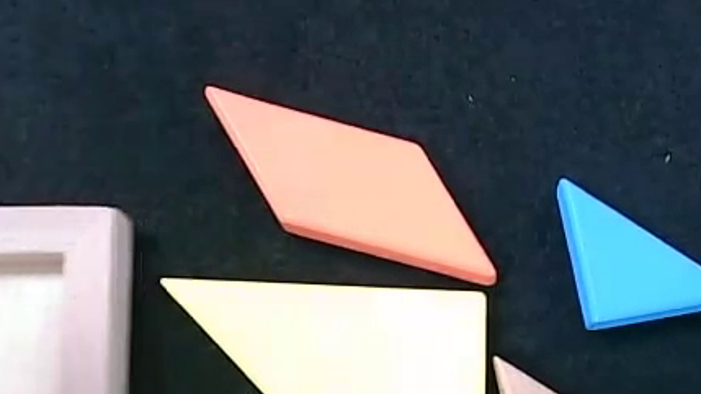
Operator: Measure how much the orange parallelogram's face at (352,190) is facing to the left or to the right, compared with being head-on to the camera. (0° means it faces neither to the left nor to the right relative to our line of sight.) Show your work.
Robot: Normal (right, down, forward): x=-0.06, y=-0.41, z=-0.91
Result: 3 degrees left
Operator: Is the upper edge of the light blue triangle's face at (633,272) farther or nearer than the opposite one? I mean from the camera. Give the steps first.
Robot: Normal (right, down, forward): x=-0.11, y=-0.40, z=-0.91
Result: farther
